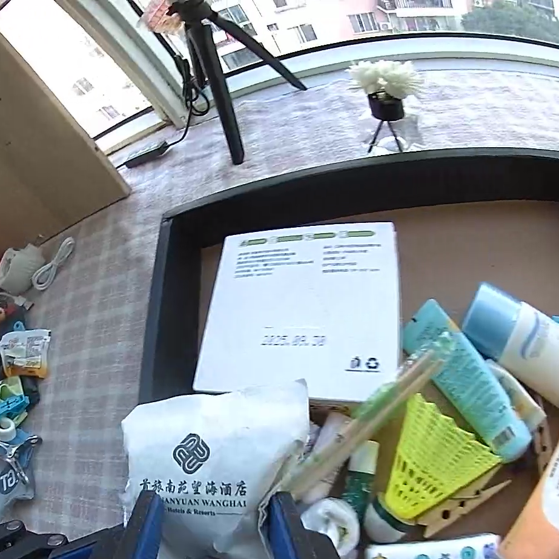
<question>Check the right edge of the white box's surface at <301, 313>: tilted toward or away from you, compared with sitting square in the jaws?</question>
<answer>toward</answer>
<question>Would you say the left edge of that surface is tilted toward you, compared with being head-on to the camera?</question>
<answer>no</answer>
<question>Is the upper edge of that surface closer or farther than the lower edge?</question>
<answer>farther</answer>
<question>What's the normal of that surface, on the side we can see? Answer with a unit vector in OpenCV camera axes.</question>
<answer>[-0.30, -0.52, -0.80]</answer>
